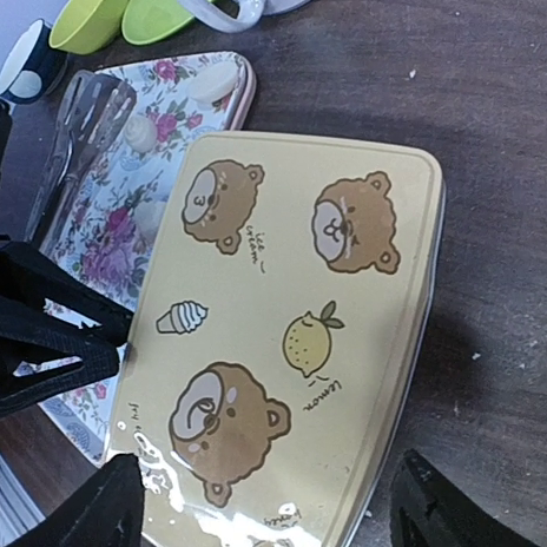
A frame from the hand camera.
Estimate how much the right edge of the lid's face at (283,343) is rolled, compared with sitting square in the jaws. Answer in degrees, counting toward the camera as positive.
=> 27
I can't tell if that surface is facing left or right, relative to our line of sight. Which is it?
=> Left.
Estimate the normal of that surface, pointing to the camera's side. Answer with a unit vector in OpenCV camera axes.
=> (-0.44, -0.23, -0.87)
